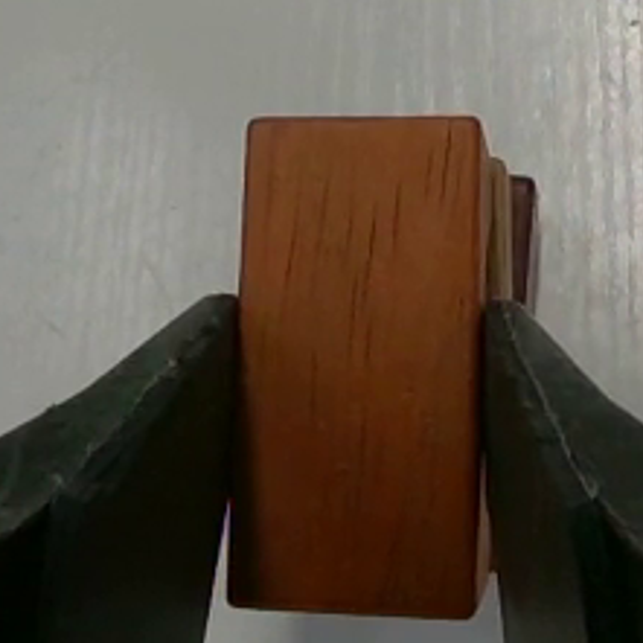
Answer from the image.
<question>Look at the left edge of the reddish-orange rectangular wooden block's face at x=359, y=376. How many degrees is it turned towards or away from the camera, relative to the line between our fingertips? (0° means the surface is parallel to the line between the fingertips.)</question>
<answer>away by 8°</answer>
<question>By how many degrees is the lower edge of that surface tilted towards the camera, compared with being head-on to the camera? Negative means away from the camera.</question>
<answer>2</answer>
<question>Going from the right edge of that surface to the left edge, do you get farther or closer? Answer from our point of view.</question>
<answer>farther</answer>
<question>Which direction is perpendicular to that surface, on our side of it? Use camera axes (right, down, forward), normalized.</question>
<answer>(-0.22, -0.08, -0.97)</answer>
